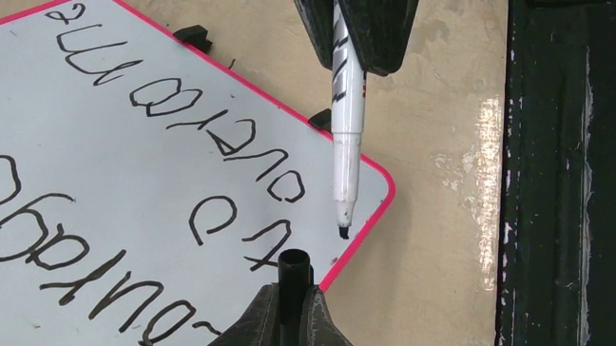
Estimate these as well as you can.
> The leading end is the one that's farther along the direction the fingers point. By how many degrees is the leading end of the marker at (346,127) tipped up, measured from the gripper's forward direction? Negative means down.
58
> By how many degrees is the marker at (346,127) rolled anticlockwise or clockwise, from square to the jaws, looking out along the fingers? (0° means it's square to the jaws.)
Anticlockwise by 2 deg.
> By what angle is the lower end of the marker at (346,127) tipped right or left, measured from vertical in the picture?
0 deg.
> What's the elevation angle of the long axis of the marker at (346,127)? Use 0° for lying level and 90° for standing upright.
23 deg.
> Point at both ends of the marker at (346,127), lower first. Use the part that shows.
(346,239) and (346,0)
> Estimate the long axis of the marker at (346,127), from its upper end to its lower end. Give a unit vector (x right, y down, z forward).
[0.02, 0.99, 0.14]
